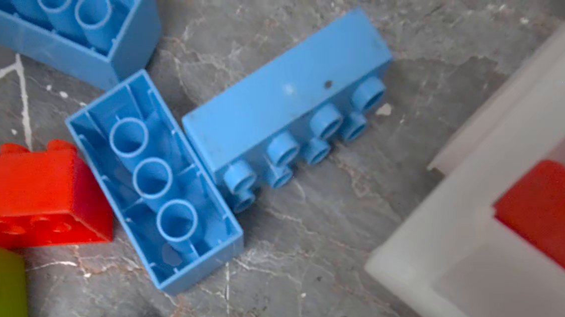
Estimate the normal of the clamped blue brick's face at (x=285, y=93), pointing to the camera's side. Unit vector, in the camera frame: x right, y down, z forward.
(0.08, -0.46, -0.89)

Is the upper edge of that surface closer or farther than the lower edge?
farther

